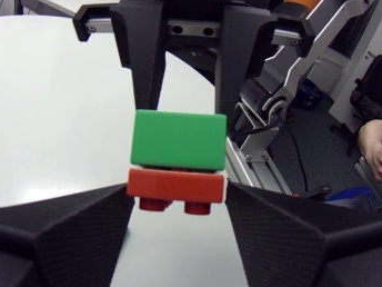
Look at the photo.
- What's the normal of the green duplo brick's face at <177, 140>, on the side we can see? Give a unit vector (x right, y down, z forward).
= (0.01, -0.14, -0.99)
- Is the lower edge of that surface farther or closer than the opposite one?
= closer
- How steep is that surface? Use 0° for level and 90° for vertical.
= 44 deg
